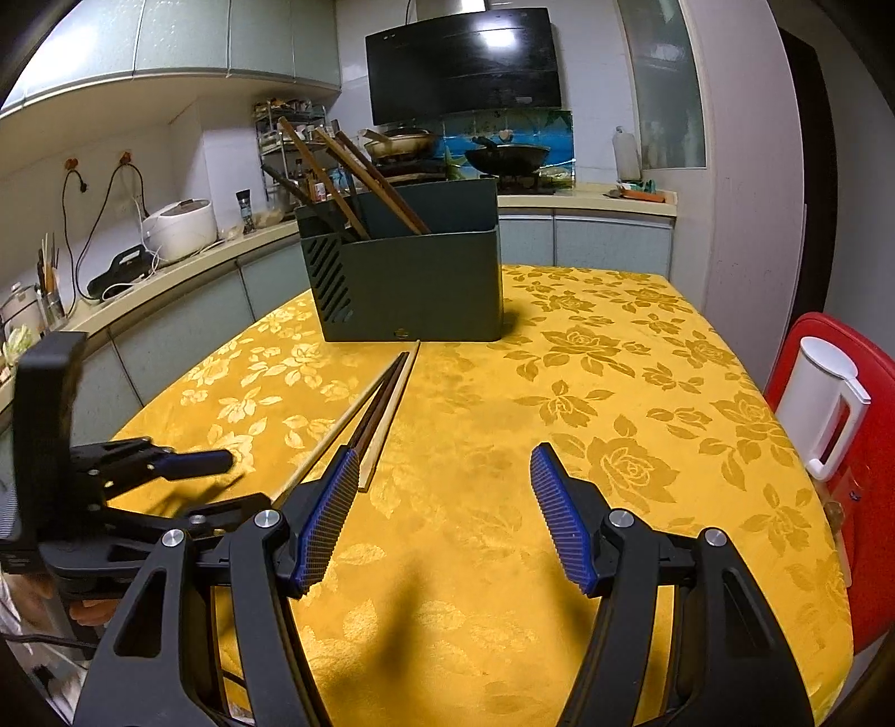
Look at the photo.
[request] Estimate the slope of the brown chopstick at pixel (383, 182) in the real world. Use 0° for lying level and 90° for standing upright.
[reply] 57°
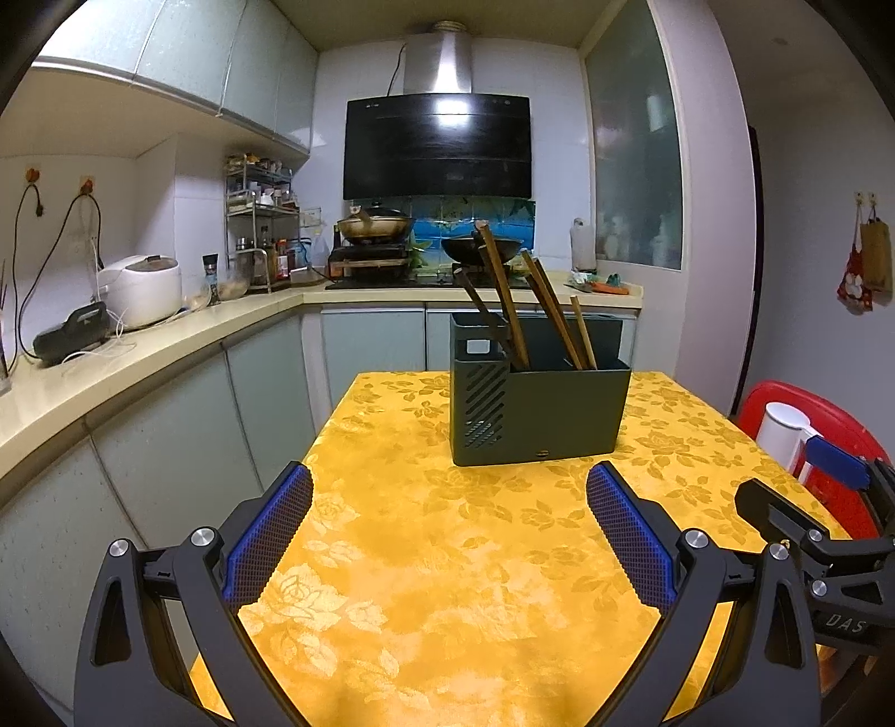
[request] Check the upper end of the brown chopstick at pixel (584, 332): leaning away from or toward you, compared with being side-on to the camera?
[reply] Toward
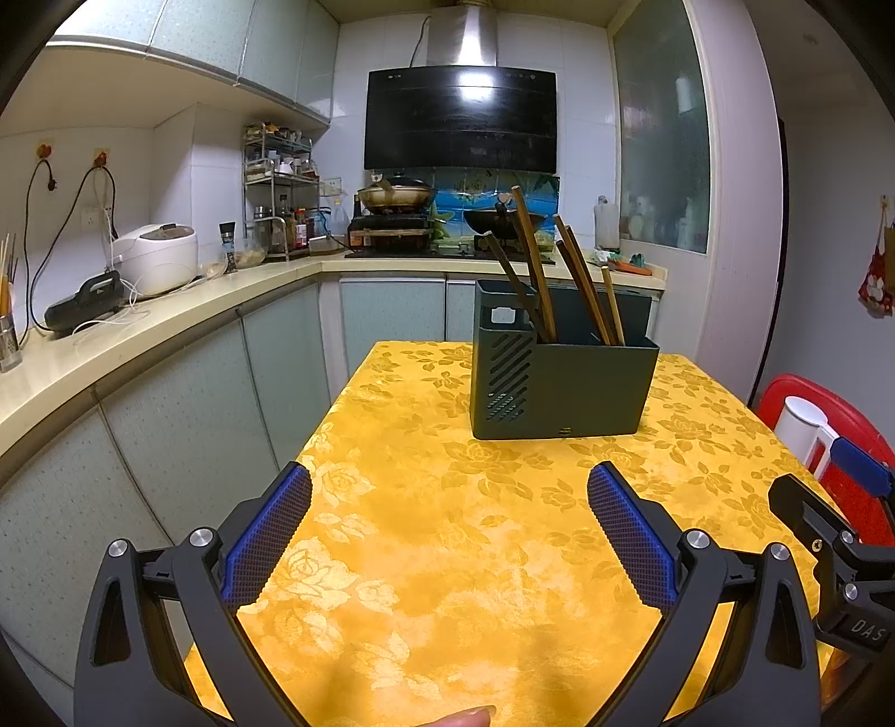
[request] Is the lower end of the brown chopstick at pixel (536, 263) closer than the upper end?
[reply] No
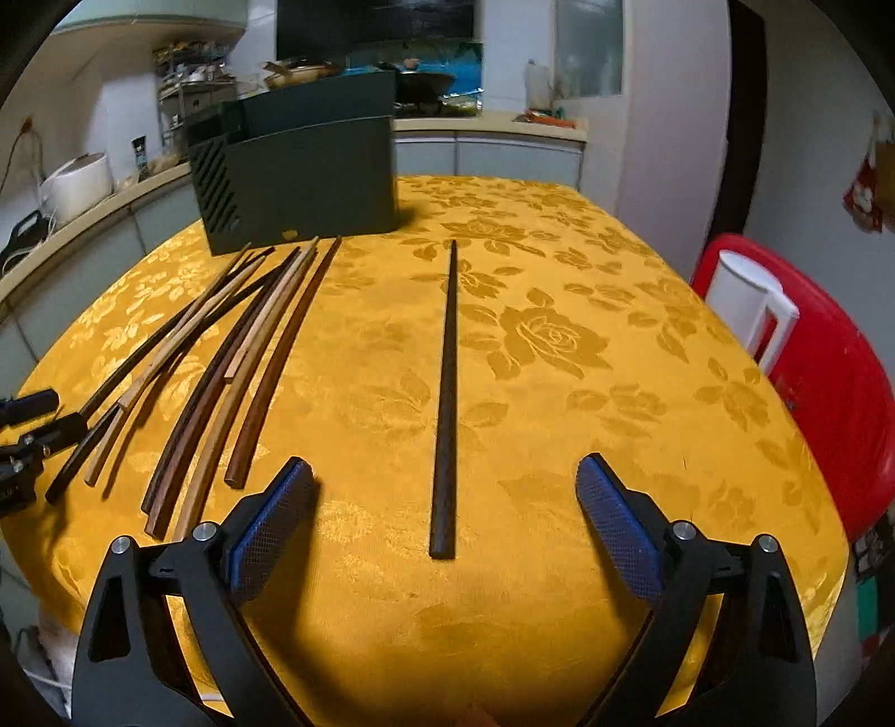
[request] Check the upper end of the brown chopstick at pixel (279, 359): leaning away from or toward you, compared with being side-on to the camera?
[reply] Away
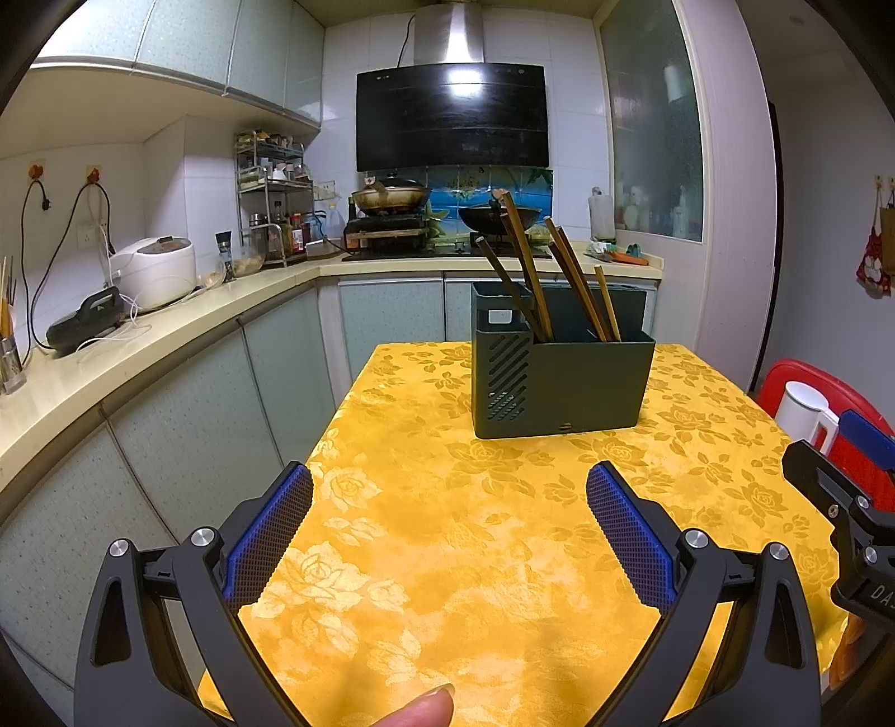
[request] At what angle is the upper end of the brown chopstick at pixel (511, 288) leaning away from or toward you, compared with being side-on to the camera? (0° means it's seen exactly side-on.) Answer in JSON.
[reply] {"direction": "toward", "degrees": 33}
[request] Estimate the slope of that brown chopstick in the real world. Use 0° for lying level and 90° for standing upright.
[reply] 53°
